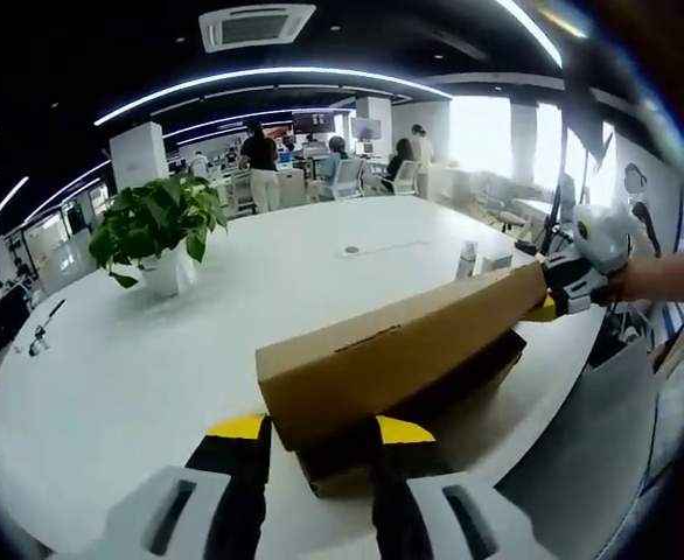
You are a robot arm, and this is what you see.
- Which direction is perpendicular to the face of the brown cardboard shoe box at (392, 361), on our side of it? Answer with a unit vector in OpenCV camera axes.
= [0.37, -0.16, -0.92]
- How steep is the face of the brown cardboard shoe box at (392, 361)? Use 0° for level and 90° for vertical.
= 53 degrees
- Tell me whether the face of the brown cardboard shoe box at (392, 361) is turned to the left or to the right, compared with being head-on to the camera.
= right
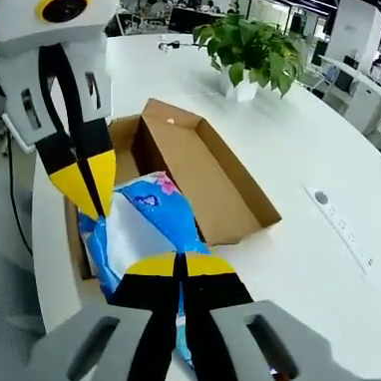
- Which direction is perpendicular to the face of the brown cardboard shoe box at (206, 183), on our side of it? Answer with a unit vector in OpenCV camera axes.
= [0.56, -0.65, -0.51]
